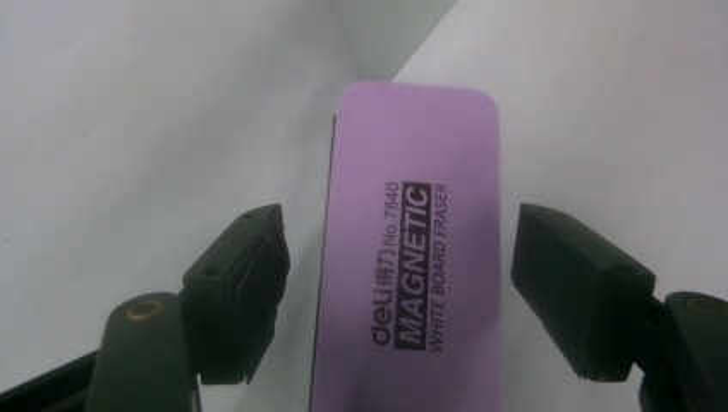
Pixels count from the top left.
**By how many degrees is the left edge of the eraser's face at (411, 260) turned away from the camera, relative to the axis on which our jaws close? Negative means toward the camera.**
-2

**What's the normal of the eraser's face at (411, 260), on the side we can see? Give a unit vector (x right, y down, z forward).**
[0.04, -0.23, -0.97]

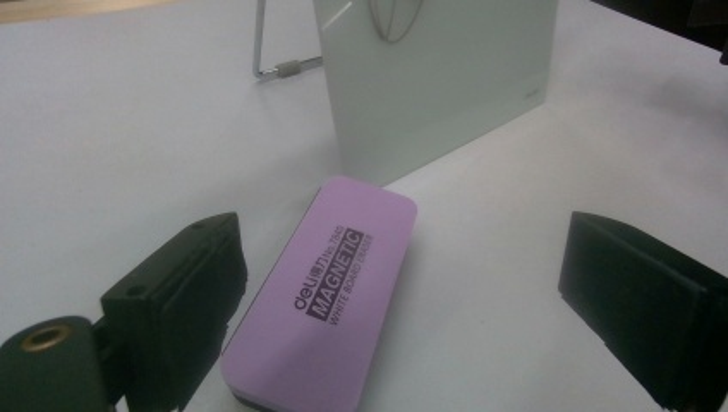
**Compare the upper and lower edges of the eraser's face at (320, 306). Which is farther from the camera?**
Upper

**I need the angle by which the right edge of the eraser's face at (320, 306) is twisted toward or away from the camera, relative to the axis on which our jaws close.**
Away by 8 degrees

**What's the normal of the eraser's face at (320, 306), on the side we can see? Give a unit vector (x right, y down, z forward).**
[0.13, -0.66, -0.74]

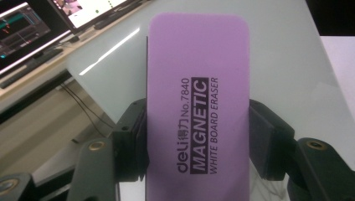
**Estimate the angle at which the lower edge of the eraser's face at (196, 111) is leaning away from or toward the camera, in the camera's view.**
Away by 4 degrees

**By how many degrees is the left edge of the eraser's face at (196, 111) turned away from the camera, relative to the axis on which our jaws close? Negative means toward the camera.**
-3

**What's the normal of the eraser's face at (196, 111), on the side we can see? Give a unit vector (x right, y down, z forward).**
[0.05, 0.01, -1.00]

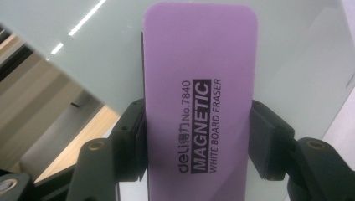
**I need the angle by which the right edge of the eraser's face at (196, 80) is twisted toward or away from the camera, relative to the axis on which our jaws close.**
Away by 3 degrees

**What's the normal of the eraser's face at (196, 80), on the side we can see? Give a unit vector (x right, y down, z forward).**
[0.05, 0.17, -0.98]

